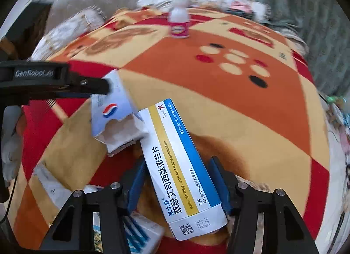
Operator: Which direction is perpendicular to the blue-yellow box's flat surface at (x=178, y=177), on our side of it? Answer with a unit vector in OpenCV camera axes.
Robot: [-0.17, -0.51, -0.85]
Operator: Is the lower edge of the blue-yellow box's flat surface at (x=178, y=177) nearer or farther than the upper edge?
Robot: nearer
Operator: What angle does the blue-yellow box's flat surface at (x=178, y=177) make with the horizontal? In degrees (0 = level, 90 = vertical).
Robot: 8°
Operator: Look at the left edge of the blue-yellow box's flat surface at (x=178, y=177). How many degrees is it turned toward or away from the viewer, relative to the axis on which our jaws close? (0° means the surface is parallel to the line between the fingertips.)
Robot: 9° away
